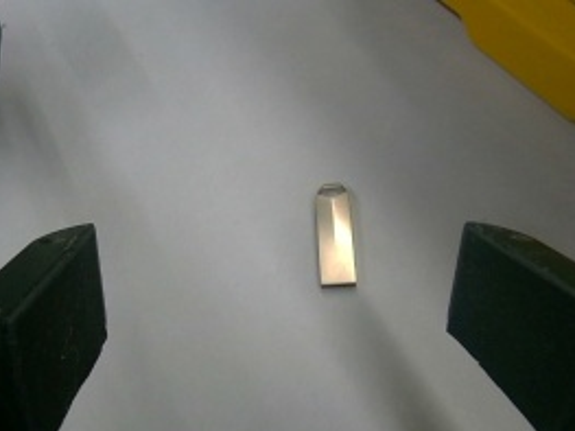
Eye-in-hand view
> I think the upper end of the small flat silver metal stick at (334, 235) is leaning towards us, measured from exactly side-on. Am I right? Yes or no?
no
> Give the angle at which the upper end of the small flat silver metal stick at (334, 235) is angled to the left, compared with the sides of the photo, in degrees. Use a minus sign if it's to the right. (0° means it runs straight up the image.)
3
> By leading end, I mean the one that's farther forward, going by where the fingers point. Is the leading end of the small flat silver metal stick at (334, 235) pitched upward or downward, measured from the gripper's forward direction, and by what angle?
52° up
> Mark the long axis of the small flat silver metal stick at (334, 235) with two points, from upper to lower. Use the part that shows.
(331, 184) and (337, 286)
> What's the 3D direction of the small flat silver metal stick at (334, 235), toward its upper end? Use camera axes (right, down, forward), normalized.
[-0.02, -0.90, 0.44]
